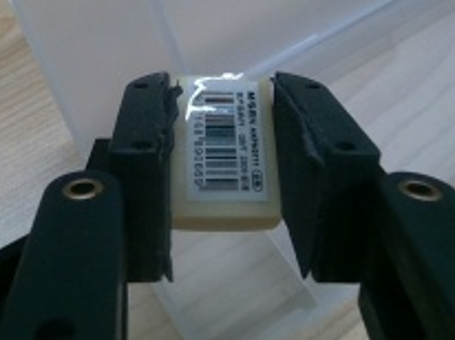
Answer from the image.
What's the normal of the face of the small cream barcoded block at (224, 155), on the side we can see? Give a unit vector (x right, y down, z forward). x=0.08, y=-0.37, z=-0.93
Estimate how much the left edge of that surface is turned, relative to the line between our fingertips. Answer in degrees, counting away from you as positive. 1
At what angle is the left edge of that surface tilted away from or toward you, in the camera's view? 5° toward
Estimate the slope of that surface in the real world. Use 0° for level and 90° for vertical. 3°
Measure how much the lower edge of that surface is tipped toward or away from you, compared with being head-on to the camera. 23° toward
